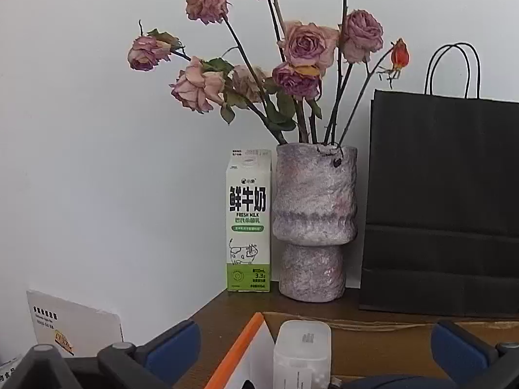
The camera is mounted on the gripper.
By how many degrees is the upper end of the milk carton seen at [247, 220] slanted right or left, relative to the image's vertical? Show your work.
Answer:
Ends: upper [250, 149]; lower [246, 291]
Result: right by 1°
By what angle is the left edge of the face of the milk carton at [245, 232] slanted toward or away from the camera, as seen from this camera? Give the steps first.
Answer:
Normal (right, down, forward): (-0.10, 0.06, -0.99)
Result: away by 8°
